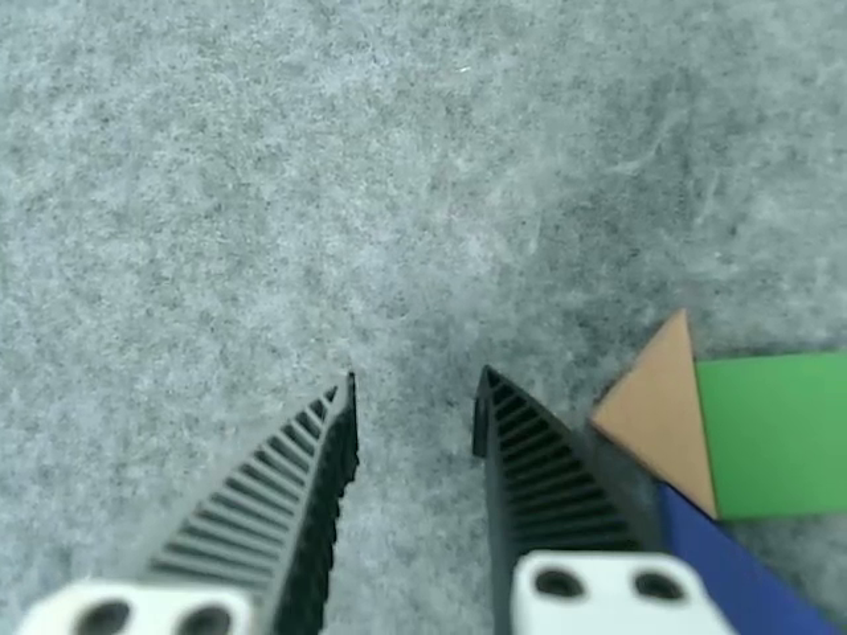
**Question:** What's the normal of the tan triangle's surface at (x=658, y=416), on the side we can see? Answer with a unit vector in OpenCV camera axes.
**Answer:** [-0.09, -0.20, -0.98]

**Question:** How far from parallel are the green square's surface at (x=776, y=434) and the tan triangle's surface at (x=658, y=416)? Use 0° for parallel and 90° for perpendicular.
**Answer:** 2°.

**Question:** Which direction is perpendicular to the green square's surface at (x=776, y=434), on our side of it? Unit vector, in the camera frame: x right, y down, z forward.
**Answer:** [-0.10, -0.18, -0.98]

